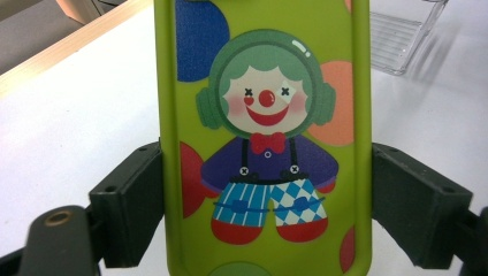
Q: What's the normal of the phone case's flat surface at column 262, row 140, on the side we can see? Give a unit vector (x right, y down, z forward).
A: (0.02, 0.05, -1.00)
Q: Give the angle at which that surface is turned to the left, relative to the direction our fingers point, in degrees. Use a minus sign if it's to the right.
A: -1
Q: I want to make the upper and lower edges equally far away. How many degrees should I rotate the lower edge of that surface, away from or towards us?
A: turn it 4 degrees towards us
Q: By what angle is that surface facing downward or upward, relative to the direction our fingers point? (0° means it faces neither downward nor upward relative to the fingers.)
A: 15 degrees up
